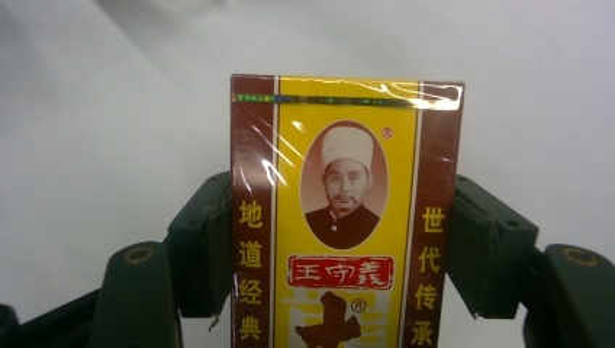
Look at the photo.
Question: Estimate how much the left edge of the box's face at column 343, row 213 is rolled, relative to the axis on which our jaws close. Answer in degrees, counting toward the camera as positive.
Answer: -1

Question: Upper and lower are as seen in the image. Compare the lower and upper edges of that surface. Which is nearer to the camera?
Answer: upper

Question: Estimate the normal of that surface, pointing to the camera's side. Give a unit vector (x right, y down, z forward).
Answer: [0.00, 0.12, -0.99]

